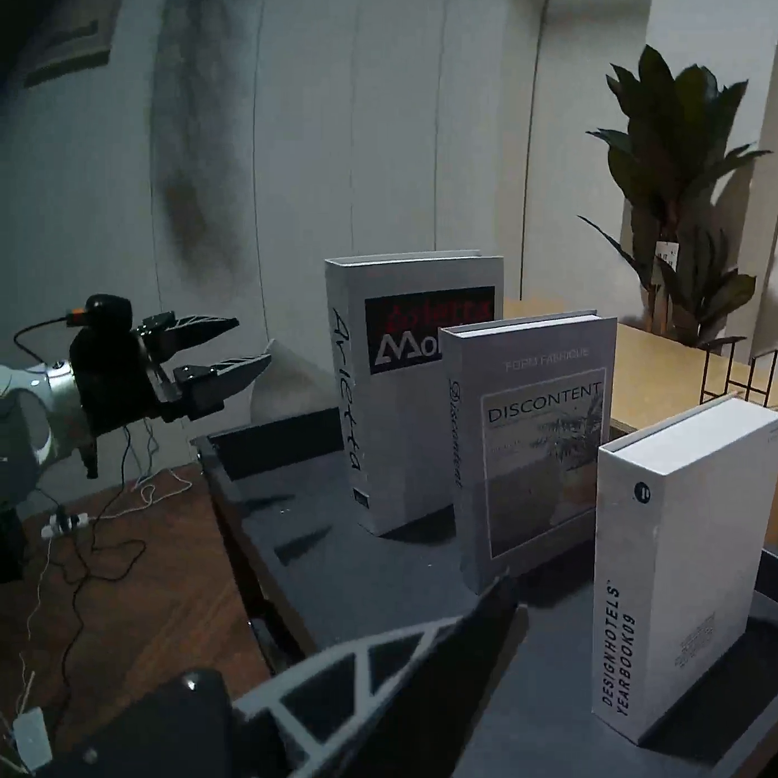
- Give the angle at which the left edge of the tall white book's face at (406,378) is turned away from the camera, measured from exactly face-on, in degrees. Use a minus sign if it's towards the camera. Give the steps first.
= Normal (right, down, forward): x=0.49, y=0.29, z=-0.82
Result: -32
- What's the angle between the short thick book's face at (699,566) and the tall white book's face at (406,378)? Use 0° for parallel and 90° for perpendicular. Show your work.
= Normal (right, down, forward): x=0.44, y=0.25, z=-0.86
Other normal: x=0.49, y=0.29, z=-0.82
Result: 4 degrees
